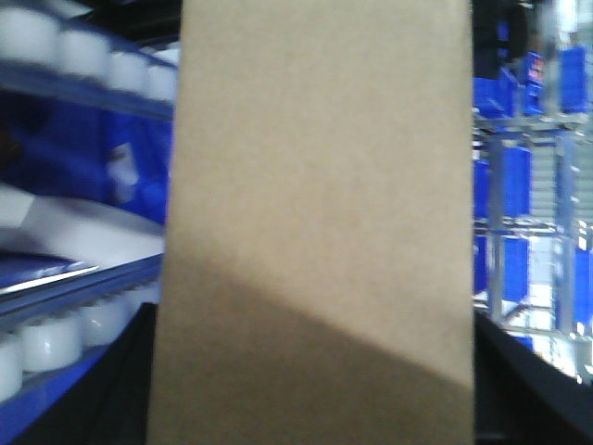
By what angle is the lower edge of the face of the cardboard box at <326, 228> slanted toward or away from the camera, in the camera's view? 5° toward
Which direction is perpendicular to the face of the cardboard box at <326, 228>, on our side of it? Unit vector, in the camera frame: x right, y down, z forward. x=-0.03, y=-0.11, z=-0.99
